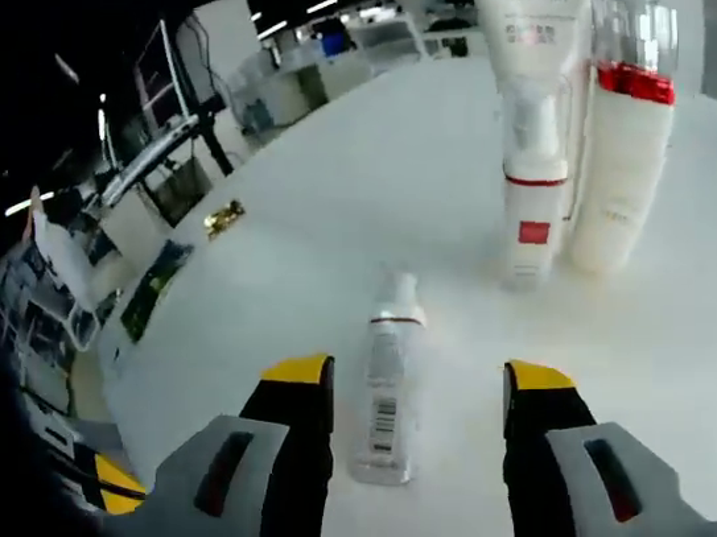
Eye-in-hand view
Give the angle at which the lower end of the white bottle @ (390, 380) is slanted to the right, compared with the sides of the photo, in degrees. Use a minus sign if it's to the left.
-6
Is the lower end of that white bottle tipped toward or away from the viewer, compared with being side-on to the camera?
toward the viewer
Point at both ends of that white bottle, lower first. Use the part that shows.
(380, 484) and (403, 272)
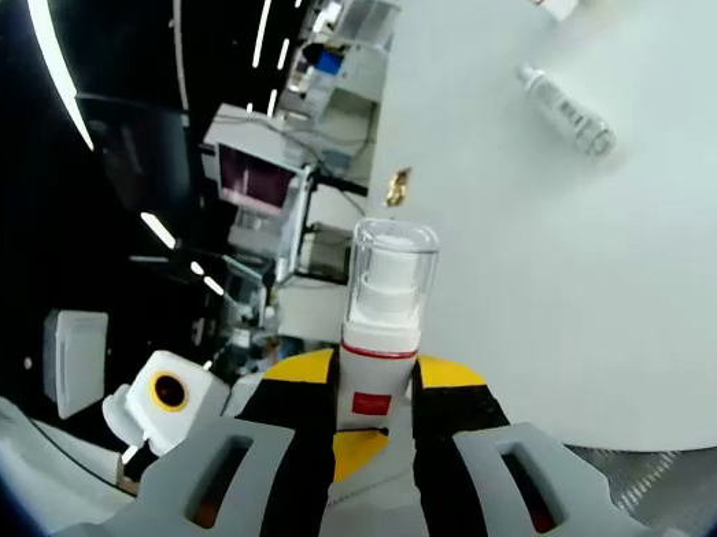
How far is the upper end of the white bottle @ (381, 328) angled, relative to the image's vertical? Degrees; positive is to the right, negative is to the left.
10
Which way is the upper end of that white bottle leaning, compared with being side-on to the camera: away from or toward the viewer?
toward the viewer
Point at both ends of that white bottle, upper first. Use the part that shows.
(398, 221) and (362, 433)
